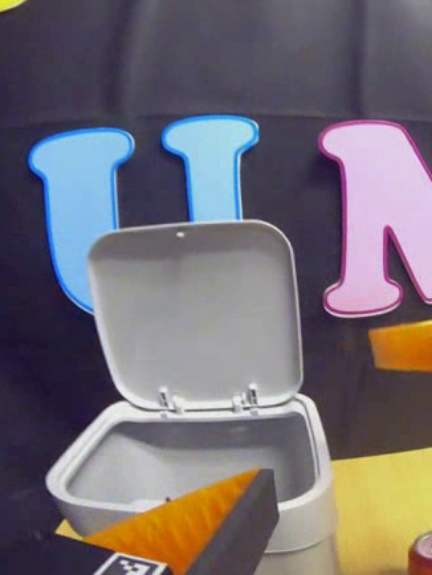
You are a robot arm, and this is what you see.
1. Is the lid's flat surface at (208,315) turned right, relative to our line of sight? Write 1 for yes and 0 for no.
0
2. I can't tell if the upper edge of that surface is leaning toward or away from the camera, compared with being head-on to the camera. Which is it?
toward the camera
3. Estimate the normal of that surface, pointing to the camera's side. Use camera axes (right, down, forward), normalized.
(-0.12, 0.30, -0.95)
